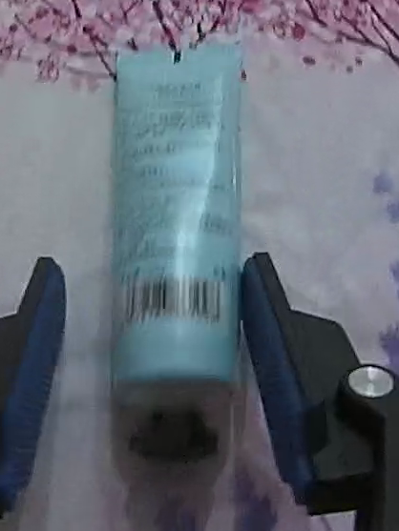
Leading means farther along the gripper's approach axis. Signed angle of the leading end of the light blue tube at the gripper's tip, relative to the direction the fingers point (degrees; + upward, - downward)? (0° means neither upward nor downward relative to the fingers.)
32
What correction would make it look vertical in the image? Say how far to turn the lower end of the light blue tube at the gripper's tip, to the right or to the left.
Turn it right by 3°
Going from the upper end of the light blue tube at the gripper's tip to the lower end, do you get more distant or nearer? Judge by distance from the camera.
Nearer
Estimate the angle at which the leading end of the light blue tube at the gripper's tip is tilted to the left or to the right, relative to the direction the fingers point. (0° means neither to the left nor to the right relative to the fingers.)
Right by 4°
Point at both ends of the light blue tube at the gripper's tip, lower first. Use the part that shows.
x=167, y=411 and x=183, y=41
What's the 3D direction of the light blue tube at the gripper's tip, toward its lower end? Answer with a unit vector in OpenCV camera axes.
(-0.01, 0.87, -0.50)
